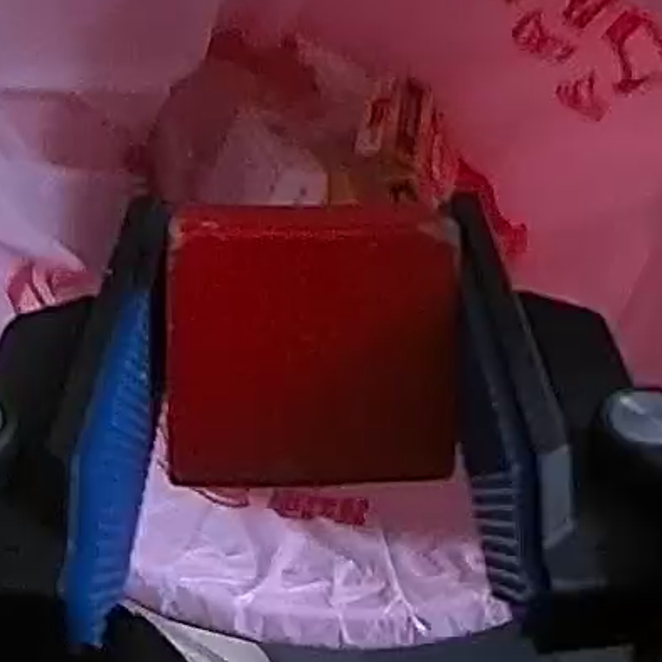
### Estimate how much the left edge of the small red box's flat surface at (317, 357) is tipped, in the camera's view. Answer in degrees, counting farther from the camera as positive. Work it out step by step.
Normal (right, down, forward): x=0.06, y=0.26, z=-0.96
Result: -3

